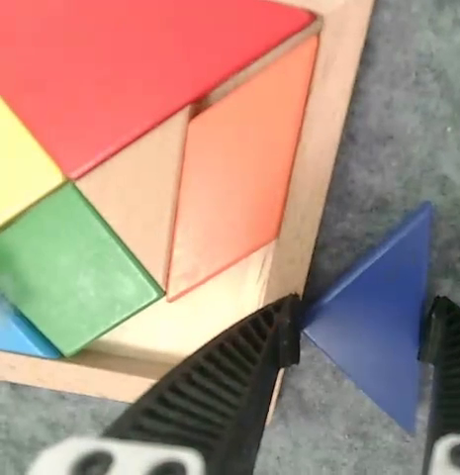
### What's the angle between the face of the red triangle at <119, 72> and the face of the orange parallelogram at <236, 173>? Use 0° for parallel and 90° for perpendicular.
1°

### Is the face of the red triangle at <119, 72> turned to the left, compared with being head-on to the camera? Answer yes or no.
Yes

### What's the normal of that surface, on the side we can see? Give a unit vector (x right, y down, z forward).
[-0.25, 0.30, -0.92]

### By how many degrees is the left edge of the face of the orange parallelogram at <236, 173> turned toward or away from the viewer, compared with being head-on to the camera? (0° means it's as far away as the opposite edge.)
14° away

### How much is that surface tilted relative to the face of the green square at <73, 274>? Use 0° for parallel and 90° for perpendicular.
1°

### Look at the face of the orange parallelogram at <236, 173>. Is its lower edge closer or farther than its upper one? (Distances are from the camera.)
Farther

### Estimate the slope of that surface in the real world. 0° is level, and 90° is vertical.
2°

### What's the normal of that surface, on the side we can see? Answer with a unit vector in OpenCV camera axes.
[-0.25, 0.32, -0.92]

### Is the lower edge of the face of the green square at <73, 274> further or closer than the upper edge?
Further

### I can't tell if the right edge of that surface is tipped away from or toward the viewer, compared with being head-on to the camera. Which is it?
Toward

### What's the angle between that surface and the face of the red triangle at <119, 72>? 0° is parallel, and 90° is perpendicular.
1°

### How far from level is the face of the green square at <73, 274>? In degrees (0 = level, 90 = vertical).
2°

